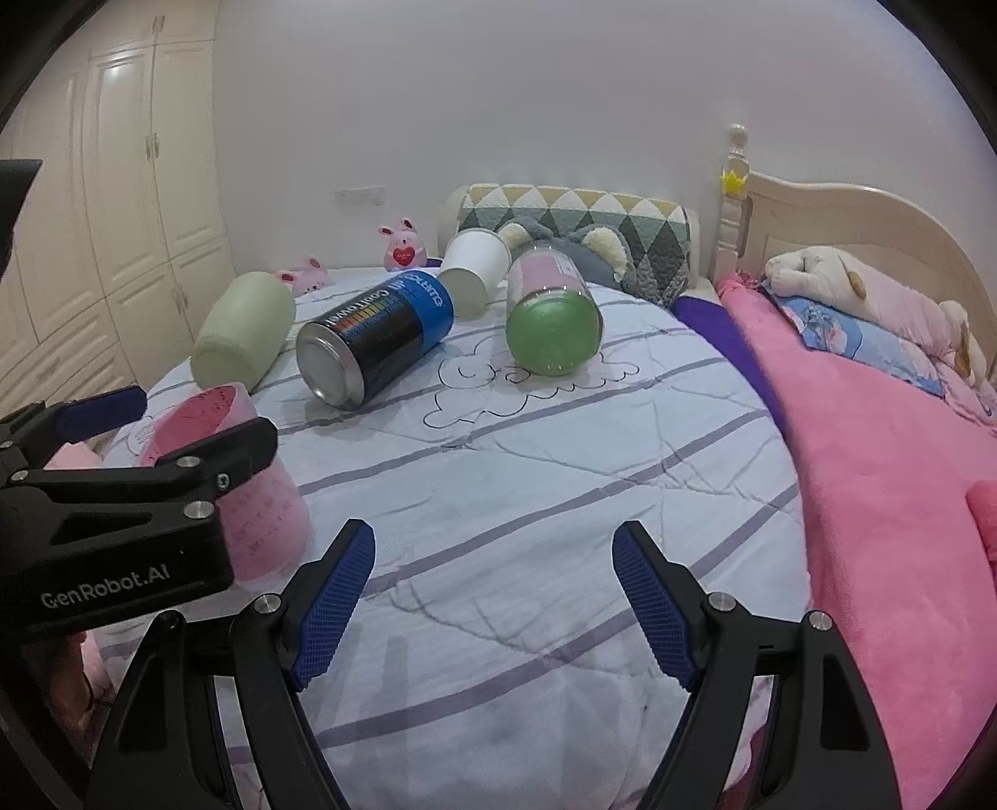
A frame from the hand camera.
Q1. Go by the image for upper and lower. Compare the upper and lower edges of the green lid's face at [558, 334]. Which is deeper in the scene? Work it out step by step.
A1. Normal (right, down, forward): [-0.02, 0.52, -0.85]
Result: Lower

